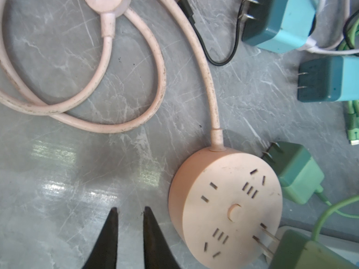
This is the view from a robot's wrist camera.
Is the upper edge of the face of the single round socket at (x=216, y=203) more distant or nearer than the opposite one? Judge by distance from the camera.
nearer
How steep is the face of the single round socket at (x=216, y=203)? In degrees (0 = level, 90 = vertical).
0 deg
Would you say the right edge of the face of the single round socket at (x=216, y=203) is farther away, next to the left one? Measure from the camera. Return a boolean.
true
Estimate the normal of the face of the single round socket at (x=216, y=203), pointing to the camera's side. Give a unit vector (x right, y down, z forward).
x=0.45, y=0.12, z=-0.88
